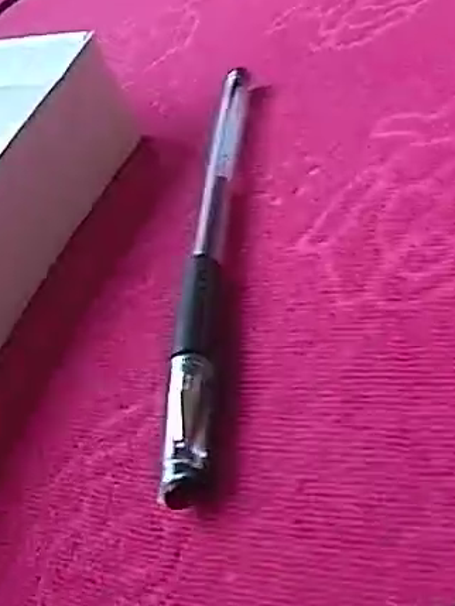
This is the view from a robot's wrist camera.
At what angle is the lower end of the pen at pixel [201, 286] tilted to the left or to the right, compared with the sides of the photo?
7° left.

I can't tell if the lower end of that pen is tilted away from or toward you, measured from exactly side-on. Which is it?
Toward.

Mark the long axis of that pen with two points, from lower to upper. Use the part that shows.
[184, 506] and [239, 68]

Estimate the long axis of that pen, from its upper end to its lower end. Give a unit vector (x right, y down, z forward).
[-0.08, 0.73, -0.68]

